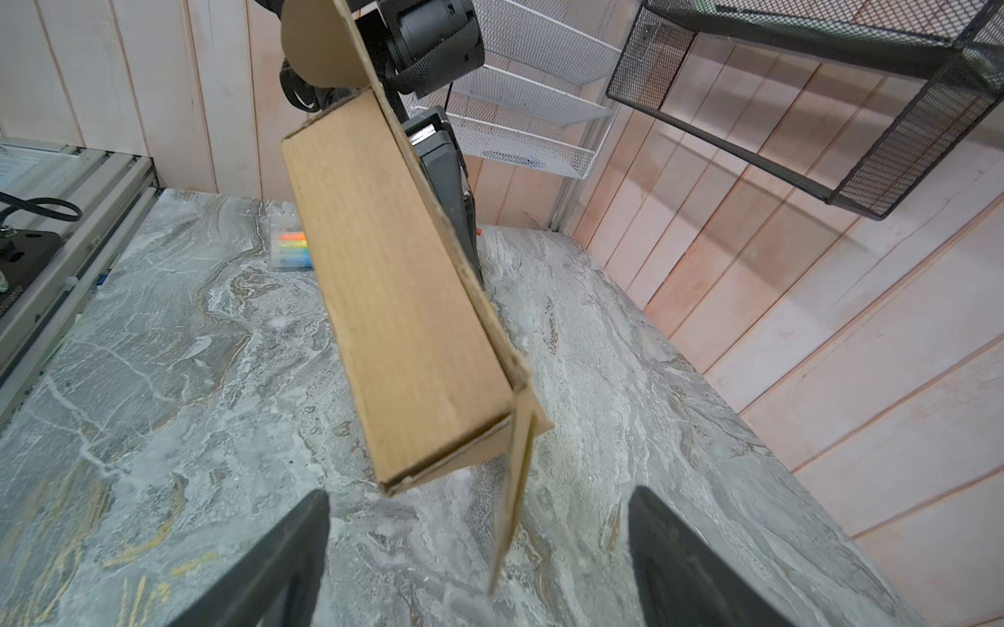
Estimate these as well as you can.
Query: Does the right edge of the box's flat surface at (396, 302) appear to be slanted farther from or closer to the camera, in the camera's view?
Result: Closer to the camera
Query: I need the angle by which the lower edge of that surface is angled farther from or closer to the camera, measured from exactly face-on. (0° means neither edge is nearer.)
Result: 21° closer to the camera
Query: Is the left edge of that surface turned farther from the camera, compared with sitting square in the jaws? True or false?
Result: True
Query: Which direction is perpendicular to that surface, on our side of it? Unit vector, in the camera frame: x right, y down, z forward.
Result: x=-0.13, y=-0.30, z=-0.94
